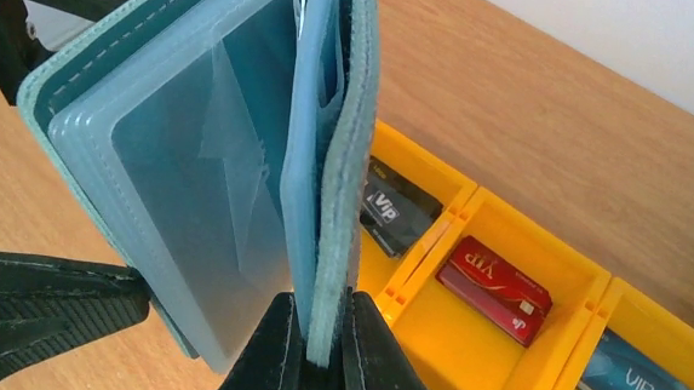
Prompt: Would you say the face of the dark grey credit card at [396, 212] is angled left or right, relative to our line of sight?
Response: Right

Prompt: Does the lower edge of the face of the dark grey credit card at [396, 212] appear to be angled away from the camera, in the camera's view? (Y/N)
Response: N

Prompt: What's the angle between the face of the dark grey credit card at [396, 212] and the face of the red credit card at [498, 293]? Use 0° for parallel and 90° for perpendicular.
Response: 1°

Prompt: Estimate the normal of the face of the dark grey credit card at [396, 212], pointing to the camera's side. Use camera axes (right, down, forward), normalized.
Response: x=0.07, y=-0.42, z=-0.90

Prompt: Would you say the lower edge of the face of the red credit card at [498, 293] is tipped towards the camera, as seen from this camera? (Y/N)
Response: Y

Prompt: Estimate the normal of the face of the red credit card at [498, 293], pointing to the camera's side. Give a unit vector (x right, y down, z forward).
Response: x=0.05, y=-0.42, z=-0.91

